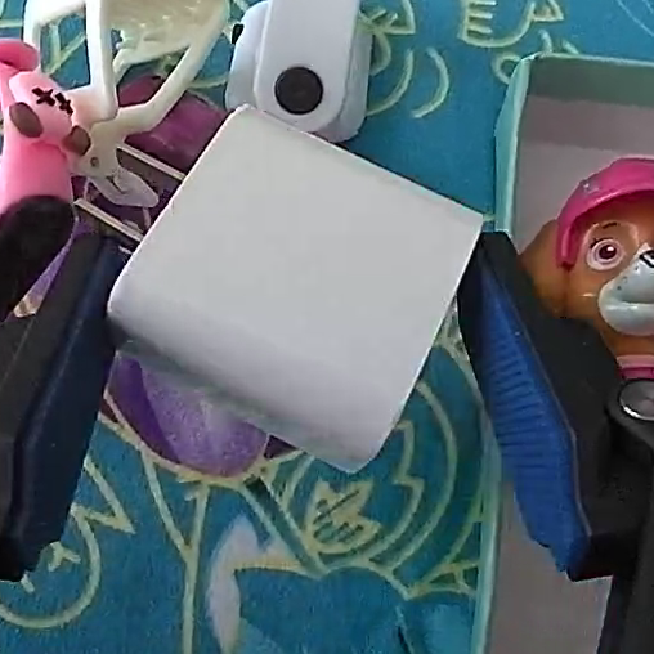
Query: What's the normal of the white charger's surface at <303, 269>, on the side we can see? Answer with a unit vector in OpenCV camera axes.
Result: x=0.10, y=-0.31, z=-0.95
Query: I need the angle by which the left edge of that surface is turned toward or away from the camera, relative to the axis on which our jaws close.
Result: toward by 3°
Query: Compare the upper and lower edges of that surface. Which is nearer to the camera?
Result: lower
